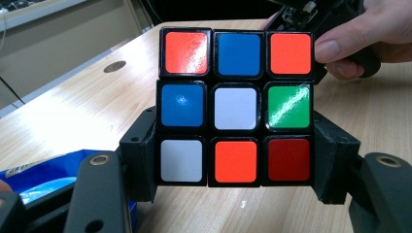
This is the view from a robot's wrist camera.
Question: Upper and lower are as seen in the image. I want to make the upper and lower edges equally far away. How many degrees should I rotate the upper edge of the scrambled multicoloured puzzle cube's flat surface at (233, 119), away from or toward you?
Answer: turn it 3° toward me

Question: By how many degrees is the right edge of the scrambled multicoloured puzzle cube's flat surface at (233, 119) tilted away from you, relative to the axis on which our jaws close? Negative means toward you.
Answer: 0

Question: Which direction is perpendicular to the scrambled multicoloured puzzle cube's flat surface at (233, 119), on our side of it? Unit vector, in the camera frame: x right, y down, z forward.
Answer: x=0.00, y=-0.06, z=-1.00

